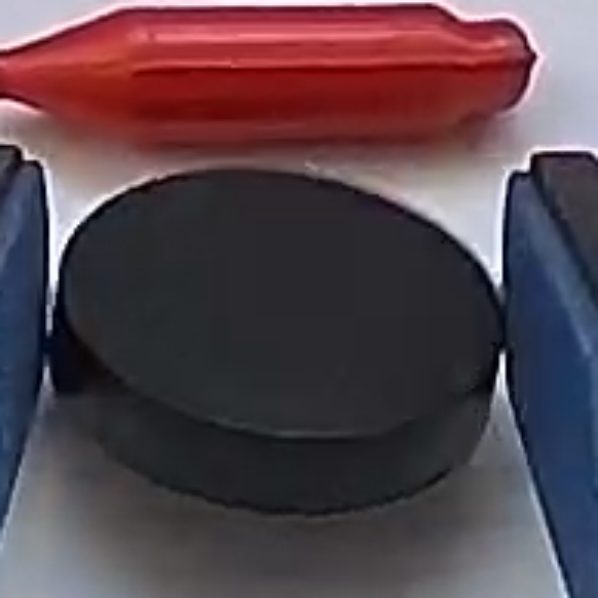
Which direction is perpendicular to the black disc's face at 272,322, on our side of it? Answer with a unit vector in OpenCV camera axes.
[0.03, -0.73, -0.69]
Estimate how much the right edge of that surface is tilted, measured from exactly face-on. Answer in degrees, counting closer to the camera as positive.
-2
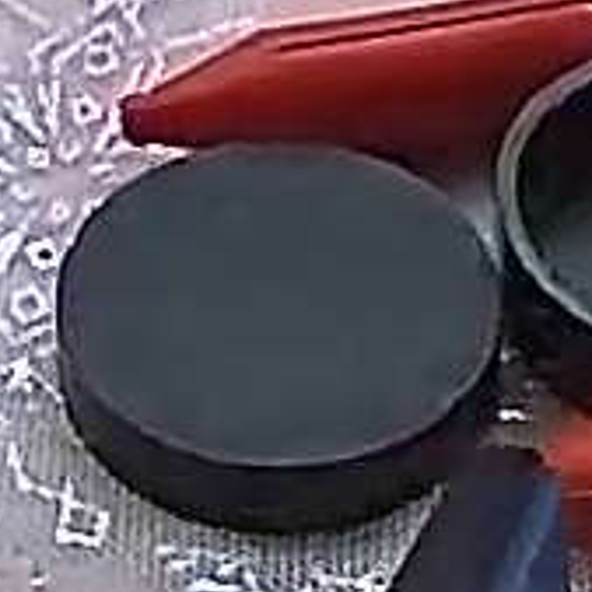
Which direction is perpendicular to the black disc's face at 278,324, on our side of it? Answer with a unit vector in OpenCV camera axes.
[-0.03, -0.65, -0.76]
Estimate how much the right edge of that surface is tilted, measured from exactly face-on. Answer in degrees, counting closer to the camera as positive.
3
